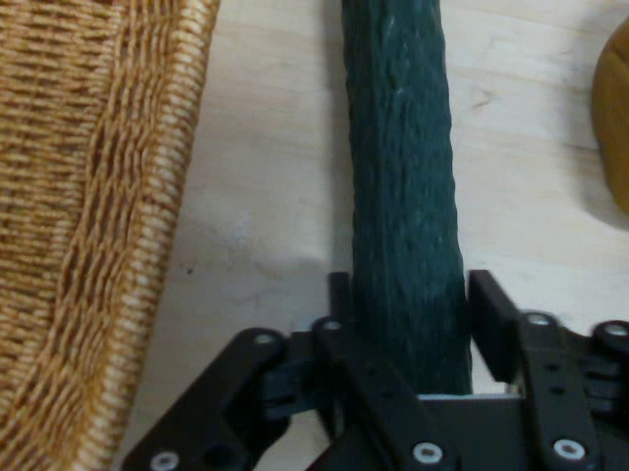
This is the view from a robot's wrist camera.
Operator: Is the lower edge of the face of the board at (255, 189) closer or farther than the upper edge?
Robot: closer
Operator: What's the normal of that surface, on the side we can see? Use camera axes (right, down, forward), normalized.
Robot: x=0.07, y=-0.15, z=-0.99
